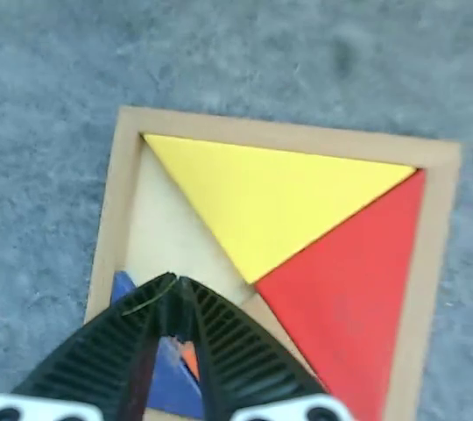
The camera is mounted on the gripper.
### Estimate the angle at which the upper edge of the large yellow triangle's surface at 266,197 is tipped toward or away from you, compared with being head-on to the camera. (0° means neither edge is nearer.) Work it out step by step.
Normal (right, down, forward): (-0.10, -0.05, -0.99)
Result: away from me by 5 degrees

